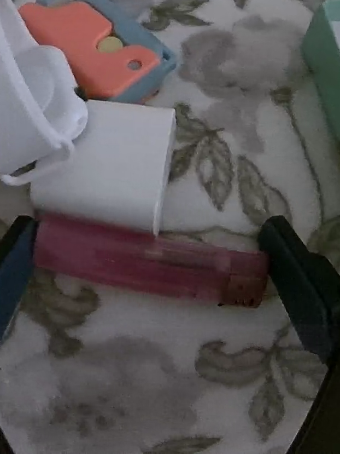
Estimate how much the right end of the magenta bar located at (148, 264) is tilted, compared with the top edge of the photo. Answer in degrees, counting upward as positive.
-12

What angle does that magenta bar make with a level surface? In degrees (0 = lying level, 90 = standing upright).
2 deg

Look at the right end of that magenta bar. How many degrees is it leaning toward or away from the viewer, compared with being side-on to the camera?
6 deg toward

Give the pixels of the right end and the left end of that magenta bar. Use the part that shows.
(266, 284) and (32, 233)

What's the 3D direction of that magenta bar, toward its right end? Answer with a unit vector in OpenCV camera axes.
(0.98, 0.20, -0.05)

